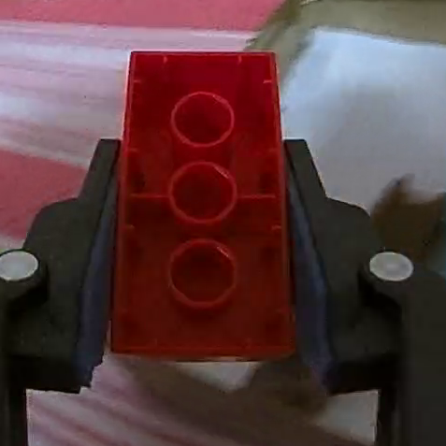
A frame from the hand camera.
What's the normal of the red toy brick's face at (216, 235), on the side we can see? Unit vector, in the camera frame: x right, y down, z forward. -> x=0.01, y=-0.24, z=-0.97
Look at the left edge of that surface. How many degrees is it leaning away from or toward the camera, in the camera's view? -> 0 deg
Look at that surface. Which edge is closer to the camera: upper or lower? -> Lower
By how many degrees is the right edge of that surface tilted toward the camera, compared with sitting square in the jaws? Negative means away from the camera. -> 2
